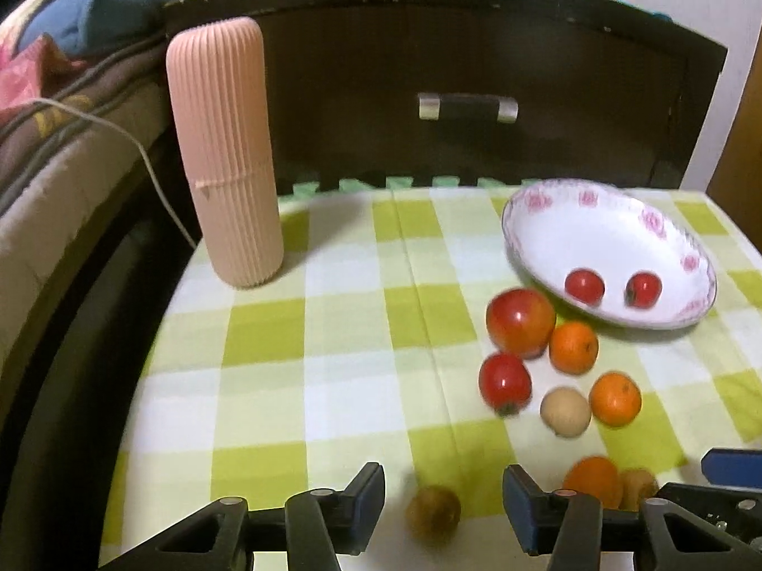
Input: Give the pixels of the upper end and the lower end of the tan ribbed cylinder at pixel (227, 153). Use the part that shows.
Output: (211, 23) and (256, 284)
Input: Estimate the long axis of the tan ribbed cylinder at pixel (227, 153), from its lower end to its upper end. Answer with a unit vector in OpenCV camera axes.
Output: [0.00, -0.74, -0.67]
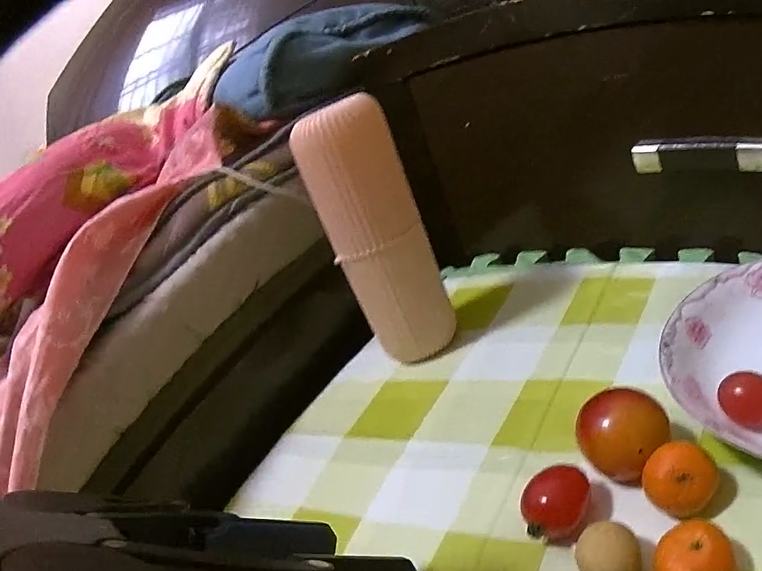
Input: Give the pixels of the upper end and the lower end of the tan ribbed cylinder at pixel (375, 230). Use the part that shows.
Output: (327, 105) and (428, 356)
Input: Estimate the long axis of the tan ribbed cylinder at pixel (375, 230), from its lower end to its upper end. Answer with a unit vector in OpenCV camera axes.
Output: [-0.39, -0.84, -0.37]
